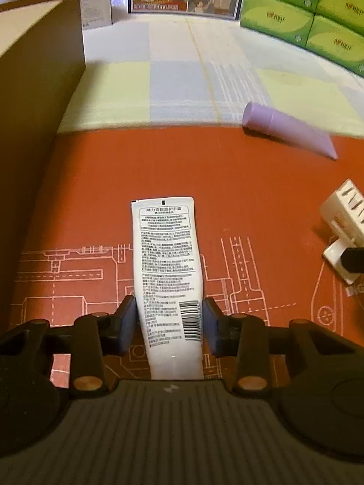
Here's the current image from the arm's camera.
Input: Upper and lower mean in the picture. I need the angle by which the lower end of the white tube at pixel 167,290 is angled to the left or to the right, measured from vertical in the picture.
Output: Right by 5°.
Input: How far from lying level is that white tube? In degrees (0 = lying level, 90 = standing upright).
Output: 3°.
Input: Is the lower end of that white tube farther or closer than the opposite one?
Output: Closer.
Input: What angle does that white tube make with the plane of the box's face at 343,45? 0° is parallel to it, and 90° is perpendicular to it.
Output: 59°.
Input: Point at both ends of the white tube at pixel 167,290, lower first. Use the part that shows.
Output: 176,381 and 159,198
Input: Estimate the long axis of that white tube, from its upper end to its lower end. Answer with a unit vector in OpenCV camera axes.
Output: x=0.11, y=0.87, z=-0.48
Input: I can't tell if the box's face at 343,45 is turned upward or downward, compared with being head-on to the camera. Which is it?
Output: Down.
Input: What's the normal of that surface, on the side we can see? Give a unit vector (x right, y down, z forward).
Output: x=-0.42, y=0.80, z=-0.43
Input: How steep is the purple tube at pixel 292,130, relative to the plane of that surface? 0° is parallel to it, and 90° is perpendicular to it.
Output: 18°.
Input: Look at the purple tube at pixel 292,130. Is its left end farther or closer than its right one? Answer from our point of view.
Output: Closer.
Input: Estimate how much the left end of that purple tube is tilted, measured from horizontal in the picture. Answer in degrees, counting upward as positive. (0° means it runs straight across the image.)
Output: 22
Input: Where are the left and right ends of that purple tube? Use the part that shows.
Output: 243,112 and 339,151
